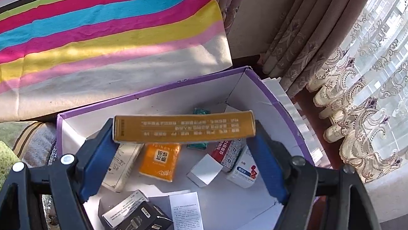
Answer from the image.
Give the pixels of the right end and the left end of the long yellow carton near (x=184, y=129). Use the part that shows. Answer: (x=255, y=124) and (x=112, y=128)
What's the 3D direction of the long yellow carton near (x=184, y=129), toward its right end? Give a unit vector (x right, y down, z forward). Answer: (0.99, -0.04, 0.10)
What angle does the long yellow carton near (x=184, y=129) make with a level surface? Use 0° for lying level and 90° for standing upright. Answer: 9 deg
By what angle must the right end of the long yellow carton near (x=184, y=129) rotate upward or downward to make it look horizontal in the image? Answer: Turn it 2 deg downward
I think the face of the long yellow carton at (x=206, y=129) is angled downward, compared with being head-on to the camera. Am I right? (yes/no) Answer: No
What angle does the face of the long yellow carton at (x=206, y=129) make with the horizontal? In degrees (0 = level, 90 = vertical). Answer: 13 deg
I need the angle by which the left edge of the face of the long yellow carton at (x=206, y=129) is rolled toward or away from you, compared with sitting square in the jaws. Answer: 2 deg away from me
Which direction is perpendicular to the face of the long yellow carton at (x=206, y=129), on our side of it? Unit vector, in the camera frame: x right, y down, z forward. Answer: (0.06, -0.30, -0.95)
